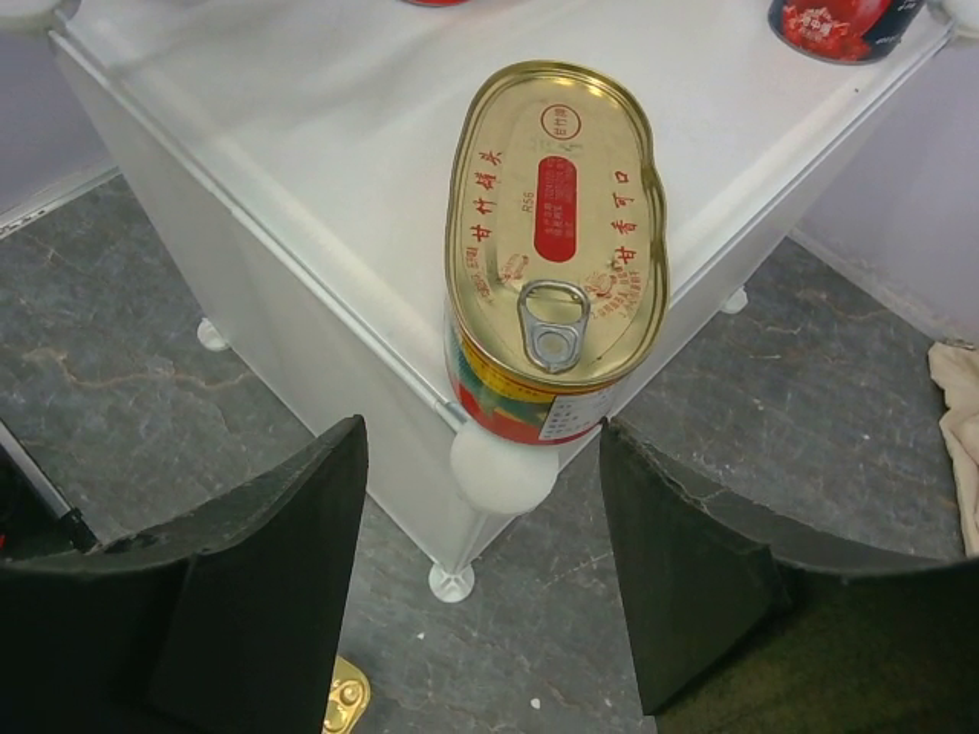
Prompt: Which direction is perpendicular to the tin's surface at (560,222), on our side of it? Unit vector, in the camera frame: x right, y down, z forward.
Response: [0.09, -0.49, -0.87]

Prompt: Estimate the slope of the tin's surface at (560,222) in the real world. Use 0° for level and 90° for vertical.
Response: 3 degrees

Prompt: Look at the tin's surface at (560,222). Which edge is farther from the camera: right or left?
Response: the right edge

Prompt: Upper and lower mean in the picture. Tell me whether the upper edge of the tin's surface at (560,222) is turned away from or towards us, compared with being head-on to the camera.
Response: away from us

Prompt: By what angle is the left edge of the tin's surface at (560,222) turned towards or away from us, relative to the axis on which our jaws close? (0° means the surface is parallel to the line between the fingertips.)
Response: 5 degrees towards us

